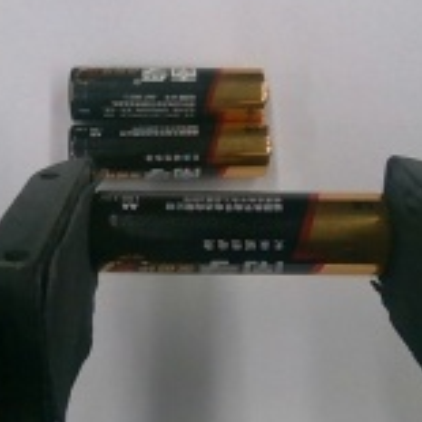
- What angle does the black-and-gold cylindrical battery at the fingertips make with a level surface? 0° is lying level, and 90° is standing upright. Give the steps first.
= Ends: right [388, 237]; left [91, 229]
Axis, left to right (right, down, forward): x=1.00, y=0.03, z=0.04
Up: x=0.08, y=-0.14, z=-0.99
Result: 2°.
